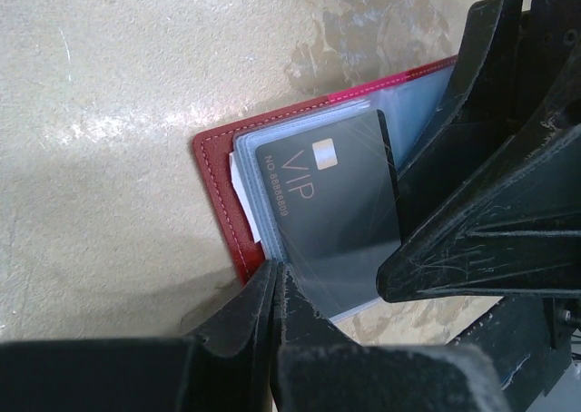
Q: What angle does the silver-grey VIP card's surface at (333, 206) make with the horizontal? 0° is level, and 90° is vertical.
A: 21°
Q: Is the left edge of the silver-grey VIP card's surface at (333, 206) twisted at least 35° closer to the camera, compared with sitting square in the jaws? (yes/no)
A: No
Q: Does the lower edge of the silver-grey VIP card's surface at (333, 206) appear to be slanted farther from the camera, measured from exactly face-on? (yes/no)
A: Yes
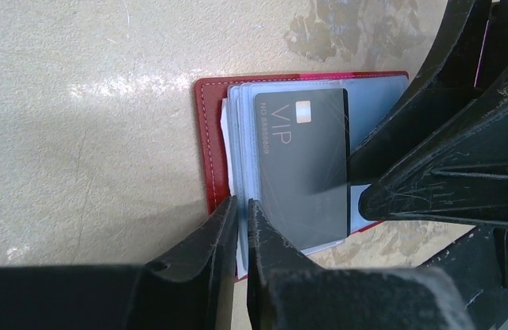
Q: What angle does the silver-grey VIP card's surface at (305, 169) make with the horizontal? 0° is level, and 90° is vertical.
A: 5°
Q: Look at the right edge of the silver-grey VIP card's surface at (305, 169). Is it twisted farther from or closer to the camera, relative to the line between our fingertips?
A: Farther
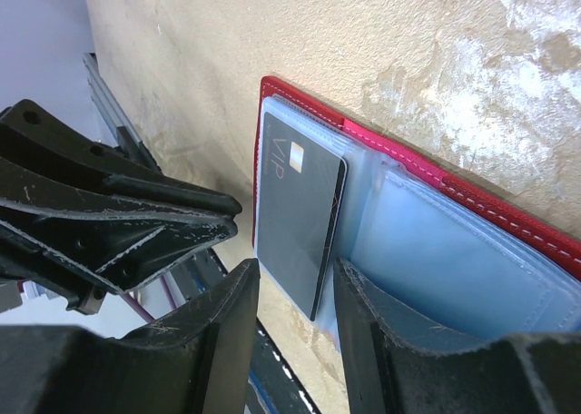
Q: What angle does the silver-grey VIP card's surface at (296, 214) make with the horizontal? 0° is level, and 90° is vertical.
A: 1°
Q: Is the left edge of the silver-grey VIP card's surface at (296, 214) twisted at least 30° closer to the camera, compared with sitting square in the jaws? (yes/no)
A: No
